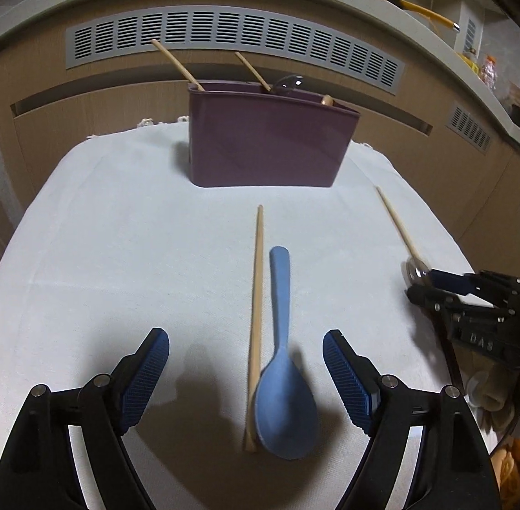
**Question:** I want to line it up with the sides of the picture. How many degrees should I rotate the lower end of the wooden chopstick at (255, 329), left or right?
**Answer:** turn it right by 3 degrees

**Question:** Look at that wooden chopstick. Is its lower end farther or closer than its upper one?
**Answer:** closer

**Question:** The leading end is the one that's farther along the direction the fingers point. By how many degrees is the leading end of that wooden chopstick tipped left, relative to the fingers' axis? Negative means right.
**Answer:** -5

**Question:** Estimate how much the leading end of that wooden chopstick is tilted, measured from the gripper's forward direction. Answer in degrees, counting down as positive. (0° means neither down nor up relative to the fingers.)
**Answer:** -35

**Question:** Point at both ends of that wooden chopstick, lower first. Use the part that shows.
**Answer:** (247, 451) and (261, 205)

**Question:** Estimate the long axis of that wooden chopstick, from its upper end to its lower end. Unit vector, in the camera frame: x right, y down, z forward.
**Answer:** [-0.03, 0.74, -0.68]

